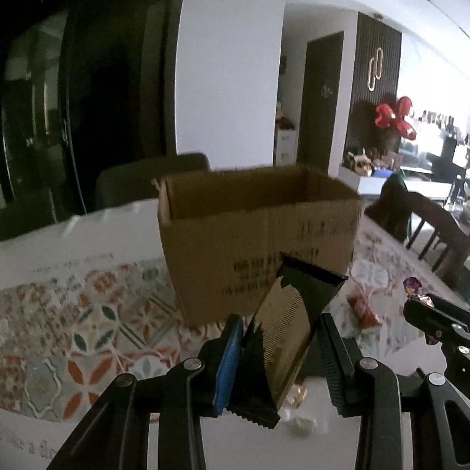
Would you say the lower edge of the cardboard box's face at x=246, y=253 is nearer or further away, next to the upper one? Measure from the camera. further away
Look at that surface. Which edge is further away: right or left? right
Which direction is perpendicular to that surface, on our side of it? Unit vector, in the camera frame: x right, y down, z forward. x=0.23, y=0.52, z=-0.82
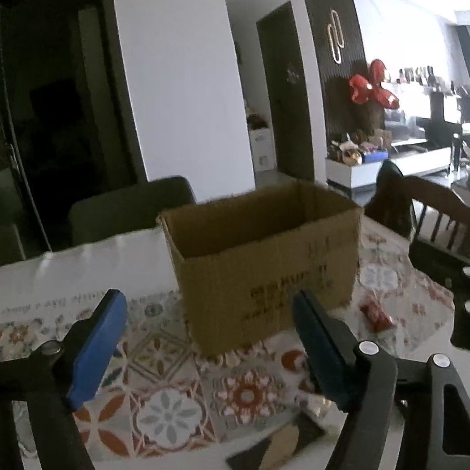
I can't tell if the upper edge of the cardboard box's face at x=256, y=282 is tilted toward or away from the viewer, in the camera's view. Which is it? toward
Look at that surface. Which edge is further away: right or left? right
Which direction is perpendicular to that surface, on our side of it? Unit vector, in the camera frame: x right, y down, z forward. x=0.35, y=0.42, z=-0.84
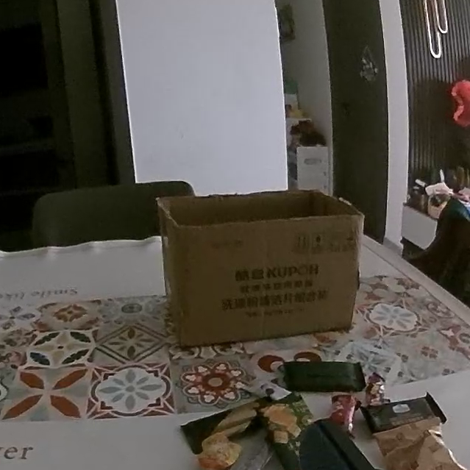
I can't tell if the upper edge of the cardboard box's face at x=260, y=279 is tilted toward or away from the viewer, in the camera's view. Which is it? toward
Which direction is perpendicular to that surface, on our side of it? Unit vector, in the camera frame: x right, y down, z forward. x=0.24, y=0.31, z=-0.92
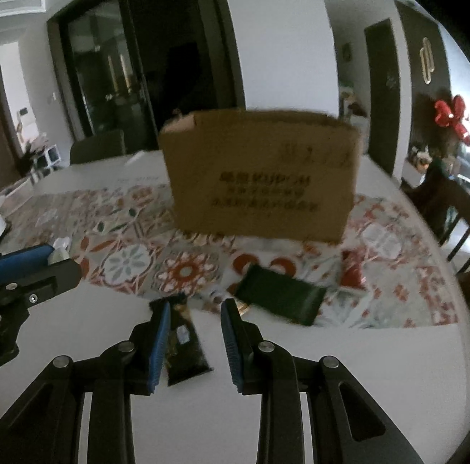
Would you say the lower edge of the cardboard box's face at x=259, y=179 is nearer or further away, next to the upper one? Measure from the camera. further away
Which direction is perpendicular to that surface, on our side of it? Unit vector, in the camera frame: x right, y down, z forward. x=-0.15, y=0.63, z=-0.76
